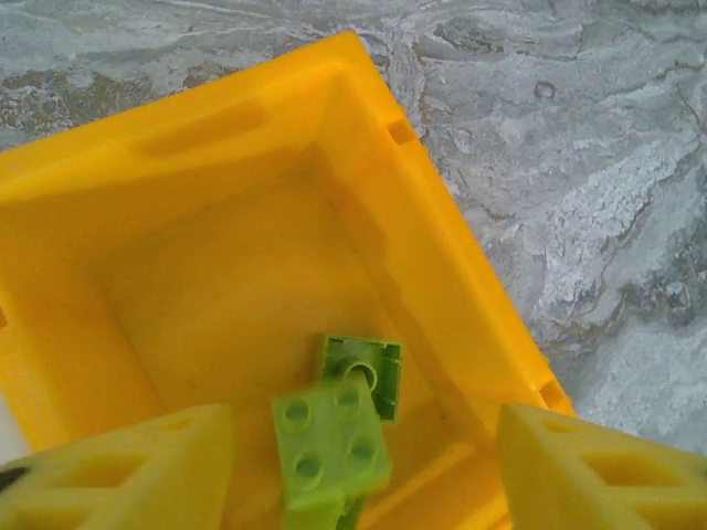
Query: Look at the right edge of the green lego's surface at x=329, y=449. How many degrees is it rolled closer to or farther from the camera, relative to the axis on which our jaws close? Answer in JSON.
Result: {"direction": "farther", "degrees": 8}
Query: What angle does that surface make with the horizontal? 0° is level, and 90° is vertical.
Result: 17°.
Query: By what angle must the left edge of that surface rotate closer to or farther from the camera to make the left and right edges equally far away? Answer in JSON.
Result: {"turn": "farther", "degrees": 4}
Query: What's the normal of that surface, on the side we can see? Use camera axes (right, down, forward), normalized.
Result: [0.11, -0.42, -0.90]
